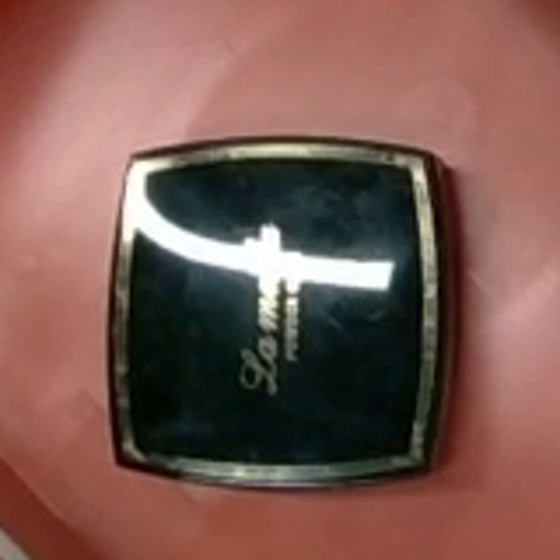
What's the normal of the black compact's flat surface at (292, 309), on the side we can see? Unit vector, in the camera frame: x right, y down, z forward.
(-0.24, -0.07, -0.97)
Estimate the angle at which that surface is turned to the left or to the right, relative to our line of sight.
14° left
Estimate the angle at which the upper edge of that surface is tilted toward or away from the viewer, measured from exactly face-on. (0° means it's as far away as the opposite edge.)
3° away
